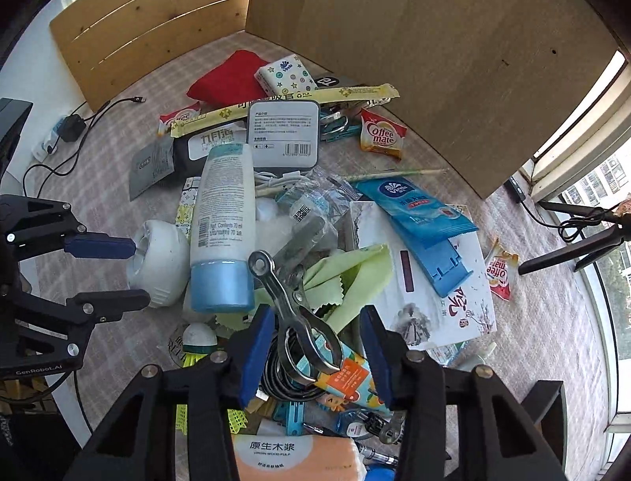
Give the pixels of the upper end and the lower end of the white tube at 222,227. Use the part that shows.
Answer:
231,142 and 221,312
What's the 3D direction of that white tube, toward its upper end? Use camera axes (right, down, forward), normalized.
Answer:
x=-0.12, y=-0.90, z=0.41
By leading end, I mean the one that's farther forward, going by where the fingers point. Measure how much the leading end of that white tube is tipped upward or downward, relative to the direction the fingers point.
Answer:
Up by 52 deg
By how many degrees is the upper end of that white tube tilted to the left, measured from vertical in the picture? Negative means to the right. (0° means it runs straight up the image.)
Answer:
-3
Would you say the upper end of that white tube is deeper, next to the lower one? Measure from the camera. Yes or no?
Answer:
Yes
